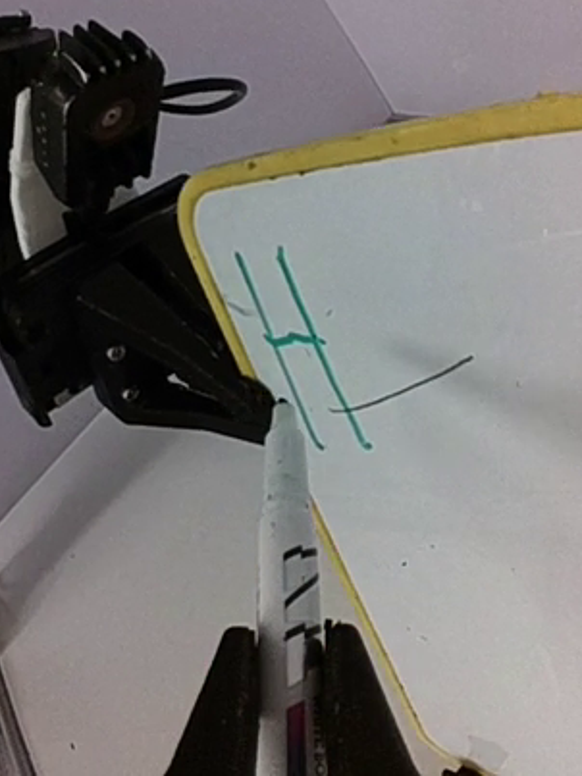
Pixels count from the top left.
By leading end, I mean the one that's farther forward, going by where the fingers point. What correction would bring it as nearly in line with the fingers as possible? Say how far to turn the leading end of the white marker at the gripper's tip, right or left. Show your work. Ends: upper [287, 401]; lower [292, 775]
Axis, lower to upper (right, down, forward): x=-0.01, y=-0.58, z=0.82
Fingers: x=0.00, y=-0.54, z=0.84
Result: turn it 1 deg right
